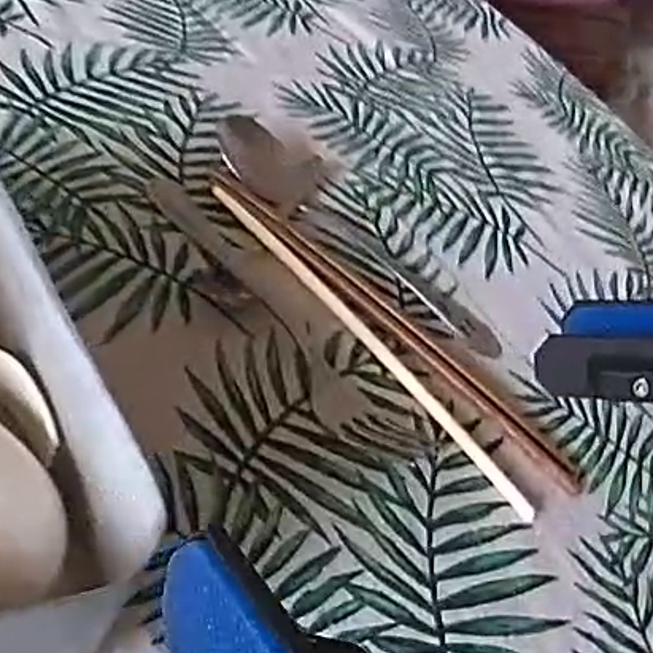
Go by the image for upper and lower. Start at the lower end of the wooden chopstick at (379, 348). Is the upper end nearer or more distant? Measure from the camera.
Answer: More distant
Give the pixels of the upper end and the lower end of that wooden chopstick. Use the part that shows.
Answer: (213, 183) and (533, 521)
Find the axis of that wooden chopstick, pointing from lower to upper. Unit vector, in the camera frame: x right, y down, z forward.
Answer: [-0.68, -0.67, 0.31]
